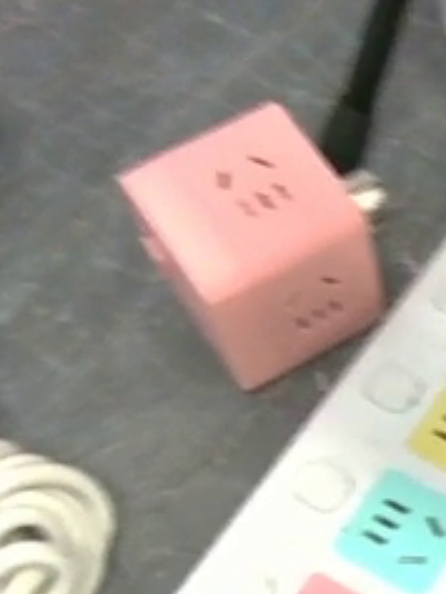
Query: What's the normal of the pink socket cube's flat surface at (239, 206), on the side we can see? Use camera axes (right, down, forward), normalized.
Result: [-0.21, -0.57, -0.79]
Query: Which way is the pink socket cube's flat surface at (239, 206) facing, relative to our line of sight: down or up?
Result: Up
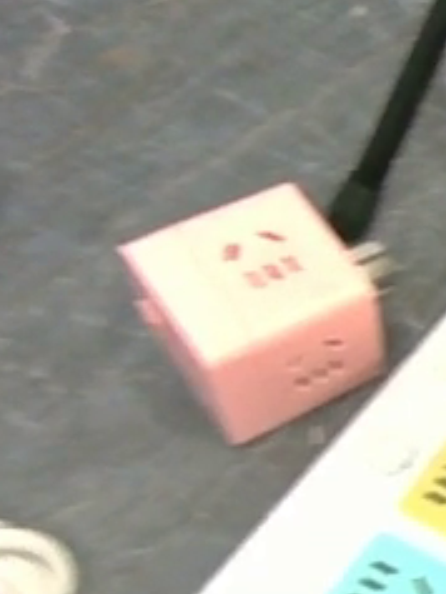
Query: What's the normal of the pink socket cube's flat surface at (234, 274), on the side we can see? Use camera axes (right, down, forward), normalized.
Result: [-0.16, -0.58, -0.80]
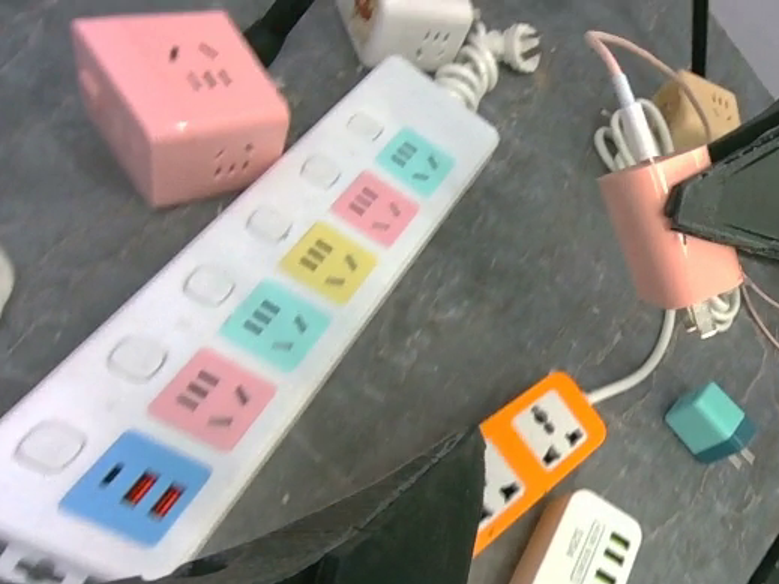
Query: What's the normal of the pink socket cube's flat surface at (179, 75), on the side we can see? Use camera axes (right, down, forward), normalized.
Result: [0.25, -0.43, -0.87]
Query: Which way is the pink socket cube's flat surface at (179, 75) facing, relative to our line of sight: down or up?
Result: Up
